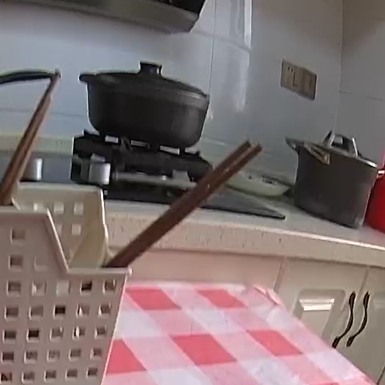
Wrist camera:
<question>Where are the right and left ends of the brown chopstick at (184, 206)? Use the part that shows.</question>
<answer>(257, 142) and (109, 271)</answer>
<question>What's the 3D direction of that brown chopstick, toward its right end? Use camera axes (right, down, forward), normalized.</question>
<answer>(0.74, -0.64, -0.21)</answer>
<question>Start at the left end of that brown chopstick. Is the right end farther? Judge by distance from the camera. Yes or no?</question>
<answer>No.</answer>
